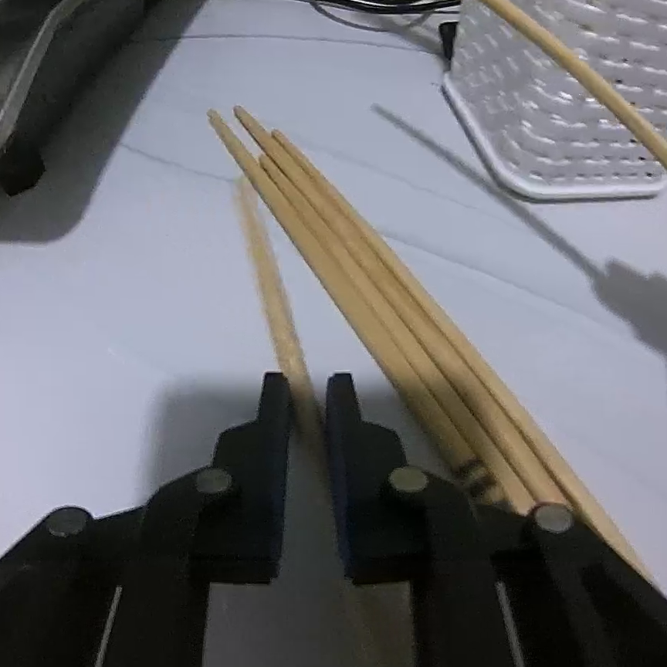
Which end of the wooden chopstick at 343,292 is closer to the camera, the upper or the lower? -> the lower end
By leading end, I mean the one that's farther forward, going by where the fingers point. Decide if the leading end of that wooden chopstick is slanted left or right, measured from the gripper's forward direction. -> left
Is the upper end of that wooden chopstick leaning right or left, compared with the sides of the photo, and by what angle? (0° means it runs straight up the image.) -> left by 36°
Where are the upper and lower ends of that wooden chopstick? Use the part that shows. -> 209,111 and 474,473
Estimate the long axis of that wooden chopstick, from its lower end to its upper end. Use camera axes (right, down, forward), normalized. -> [-0.50, -0.75, 0.43]
